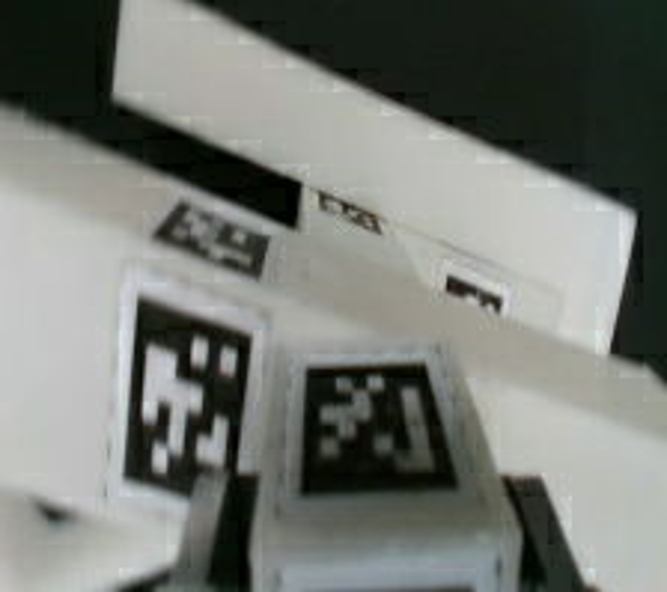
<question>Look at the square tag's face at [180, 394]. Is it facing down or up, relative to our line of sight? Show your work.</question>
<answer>Normal (right, down, forward): x=0.06, y=0.27, z=-0.96
Result: Down</answer>
